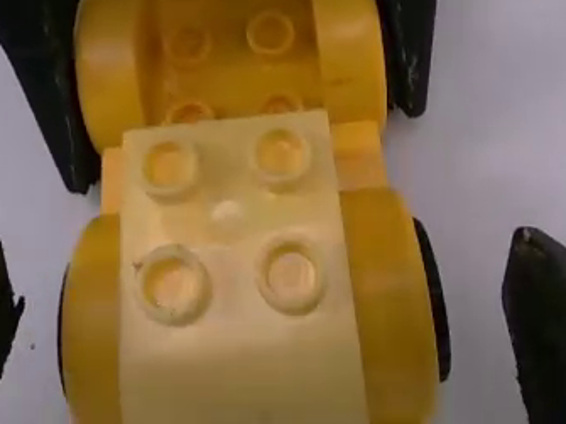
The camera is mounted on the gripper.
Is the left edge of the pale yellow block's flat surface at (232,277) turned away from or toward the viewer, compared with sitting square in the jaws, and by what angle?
4 deg away

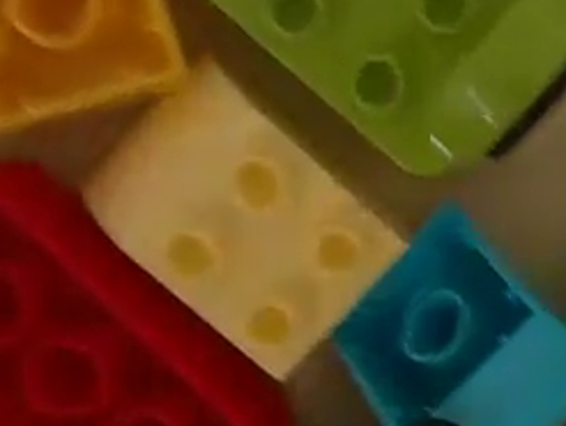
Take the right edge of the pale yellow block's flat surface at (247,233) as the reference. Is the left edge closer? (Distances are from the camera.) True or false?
false

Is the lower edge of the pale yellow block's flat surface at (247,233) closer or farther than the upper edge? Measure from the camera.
farther

